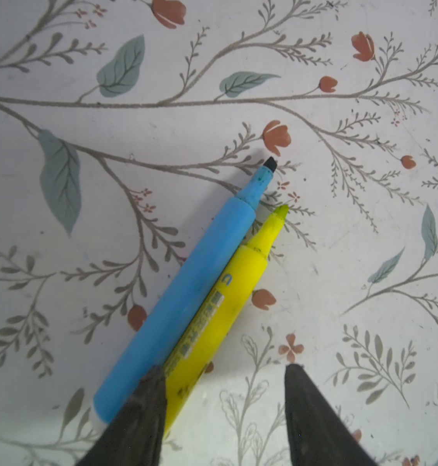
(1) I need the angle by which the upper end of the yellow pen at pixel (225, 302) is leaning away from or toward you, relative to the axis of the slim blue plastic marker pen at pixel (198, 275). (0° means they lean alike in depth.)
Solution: away from me by 3 degrees
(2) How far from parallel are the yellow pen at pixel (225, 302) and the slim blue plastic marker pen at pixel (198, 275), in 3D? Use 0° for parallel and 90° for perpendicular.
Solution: 3 degrees
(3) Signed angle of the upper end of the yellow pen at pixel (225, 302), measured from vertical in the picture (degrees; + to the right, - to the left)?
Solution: 32
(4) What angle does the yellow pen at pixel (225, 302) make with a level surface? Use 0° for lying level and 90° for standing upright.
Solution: 3 degrees
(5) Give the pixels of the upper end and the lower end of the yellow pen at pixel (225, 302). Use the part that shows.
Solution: (285, 204) and (151, 422)
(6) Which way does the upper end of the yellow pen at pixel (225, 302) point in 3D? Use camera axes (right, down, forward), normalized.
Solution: (0.57, -0.80, 0.19)
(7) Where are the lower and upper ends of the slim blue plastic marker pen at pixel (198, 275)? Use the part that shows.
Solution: (102, 421) and (274, 159)
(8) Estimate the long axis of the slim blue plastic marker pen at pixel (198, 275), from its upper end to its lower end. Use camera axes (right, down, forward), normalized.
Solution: (-0.57, 0.81, -0.14)
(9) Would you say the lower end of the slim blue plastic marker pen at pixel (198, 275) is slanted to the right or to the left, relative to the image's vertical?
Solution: to the left
